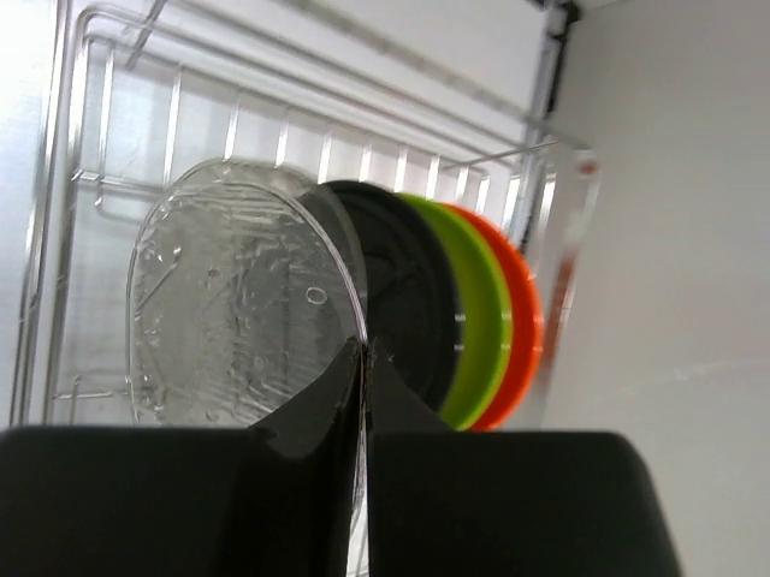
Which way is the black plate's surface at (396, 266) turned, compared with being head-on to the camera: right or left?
left
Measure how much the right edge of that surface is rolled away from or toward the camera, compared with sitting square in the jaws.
33 degrees toward
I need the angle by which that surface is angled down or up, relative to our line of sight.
5 degrees down
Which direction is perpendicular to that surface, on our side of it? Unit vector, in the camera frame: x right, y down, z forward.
x=-0.55, y=0.11, z=-0.83
